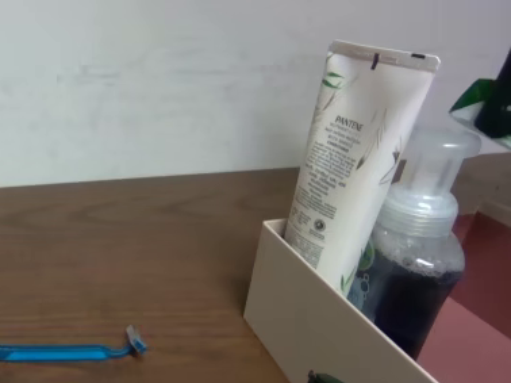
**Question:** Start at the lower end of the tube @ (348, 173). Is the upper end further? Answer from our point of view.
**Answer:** No

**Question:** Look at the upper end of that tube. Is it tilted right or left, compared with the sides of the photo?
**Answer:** Right

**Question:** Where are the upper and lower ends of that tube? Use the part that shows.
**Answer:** (390, 42) and (312, 286)

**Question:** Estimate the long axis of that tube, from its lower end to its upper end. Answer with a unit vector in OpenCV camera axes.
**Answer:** x=0.18, y=-0.94, z=-0.30

